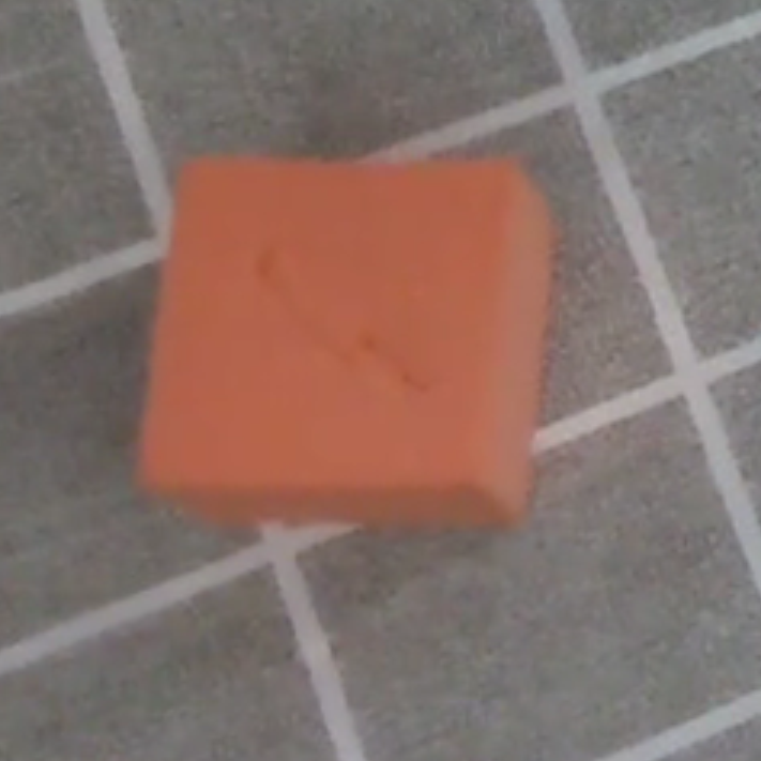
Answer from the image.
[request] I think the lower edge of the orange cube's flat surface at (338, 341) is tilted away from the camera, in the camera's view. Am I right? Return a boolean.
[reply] false
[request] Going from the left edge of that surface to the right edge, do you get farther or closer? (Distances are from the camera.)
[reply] closer
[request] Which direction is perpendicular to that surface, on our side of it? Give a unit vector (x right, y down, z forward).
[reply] [-0.16, -0.16, -0.98]
